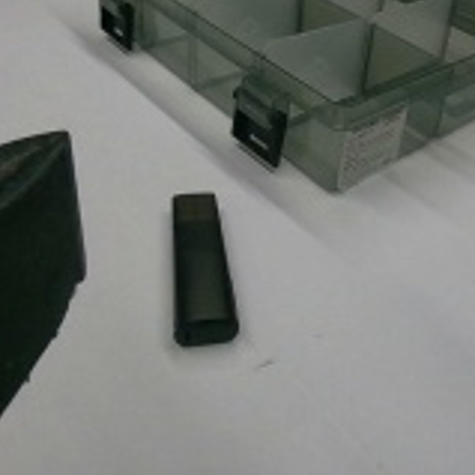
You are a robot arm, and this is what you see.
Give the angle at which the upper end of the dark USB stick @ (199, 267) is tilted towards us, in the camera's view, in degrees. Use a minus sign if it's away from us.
-46
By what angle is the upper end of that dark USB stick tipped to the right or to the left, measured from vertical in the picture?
Left by 6°
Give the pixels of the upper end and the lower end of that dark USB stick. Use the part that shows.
(192, 193) and (207, 345)
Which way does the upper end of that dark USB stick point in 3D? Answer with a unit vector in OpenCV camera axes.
x=-0.13, y=-0.66, z=0.74
